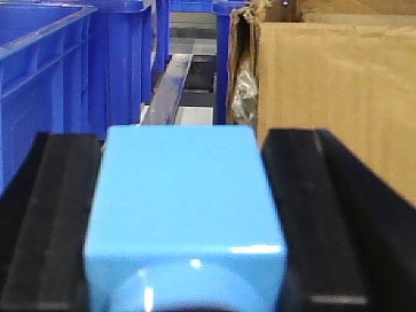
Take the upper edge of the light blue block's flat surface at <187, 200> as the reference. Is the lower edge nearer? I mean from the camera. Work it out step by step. Normal (right, down, forward): (0.06, -0.84, -0.54)
Result: Yes.
